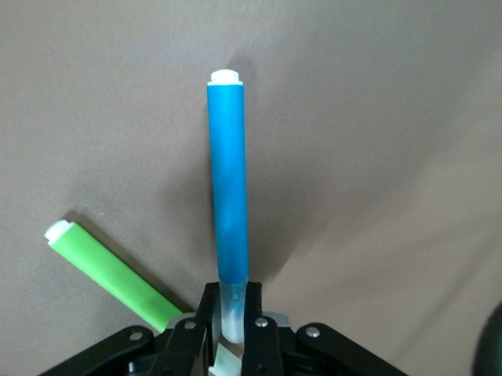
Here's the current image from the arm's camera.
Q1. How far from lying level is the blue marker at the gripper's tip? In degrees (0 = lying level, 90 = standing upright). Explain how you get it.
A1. Ends: lower (236, 343); upper (225, 69)
Axis, upper to lower (right, down, forward): (0.02, 0.95, 0.30)
Up: (0.11, 0.26, -0.96)
Result: 3°.

